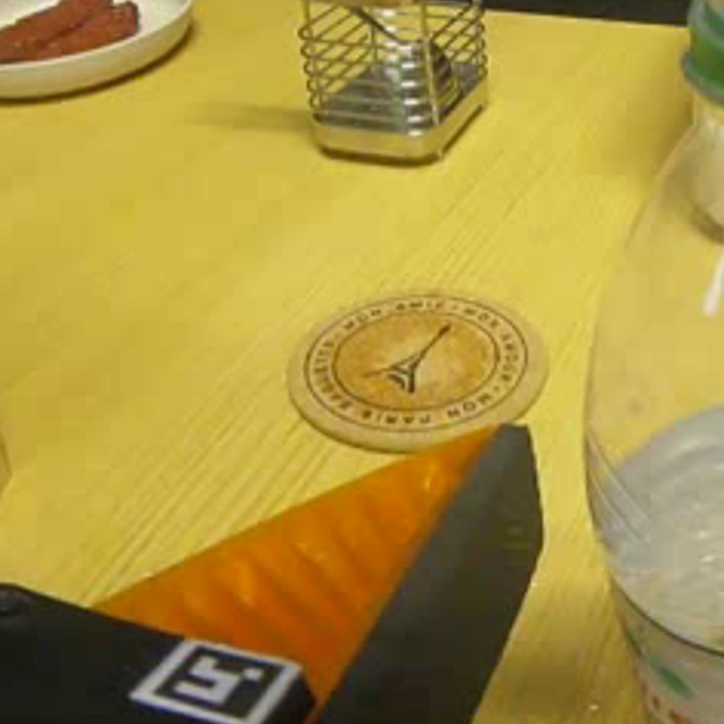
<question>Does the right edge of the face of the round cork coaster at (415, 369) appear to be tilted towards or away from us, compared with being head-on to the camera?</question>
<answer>towards</answer>
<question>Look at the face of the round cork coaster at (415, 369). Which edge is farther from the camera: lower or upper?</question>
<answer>upper</answer>
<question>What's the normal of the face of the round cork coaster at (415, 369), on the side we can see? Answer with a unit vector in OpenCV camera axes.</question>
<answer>x=-0.20, y=-0.71, z=-0.67</answer>
